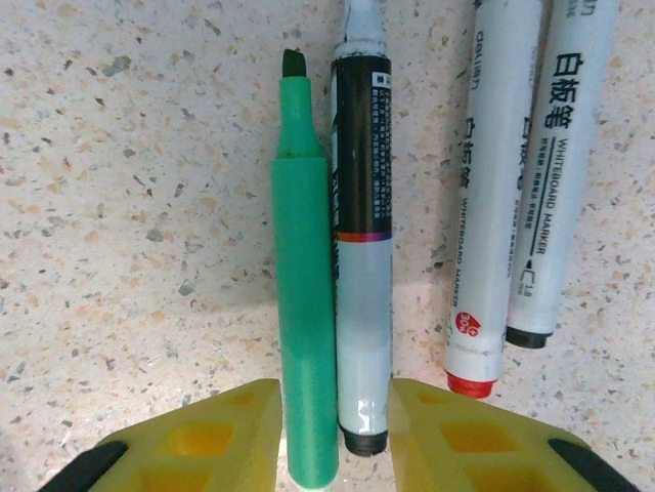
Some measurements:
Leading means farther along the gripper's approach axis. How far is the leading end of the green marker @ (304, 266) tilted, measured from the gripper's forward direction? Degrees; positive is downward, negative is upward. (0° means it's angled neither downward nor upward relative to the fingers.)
-73
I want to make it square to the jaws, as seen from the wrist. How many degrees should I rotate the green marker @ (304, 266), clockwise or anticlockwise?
turn it clockwise by 2 degrees
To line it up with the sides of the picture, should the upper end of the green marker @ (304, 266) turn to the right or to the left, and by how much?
turn it to the right by 3 degrees
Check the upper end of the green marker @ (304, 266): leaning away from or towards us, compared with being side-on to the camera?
towards us
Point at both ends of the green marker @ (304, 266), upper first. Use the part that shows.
(291, 49) and (317, 491)
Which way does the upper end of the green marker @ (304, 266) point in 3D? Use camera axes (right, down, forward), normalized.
(-0.05, -0.99, -0.15)
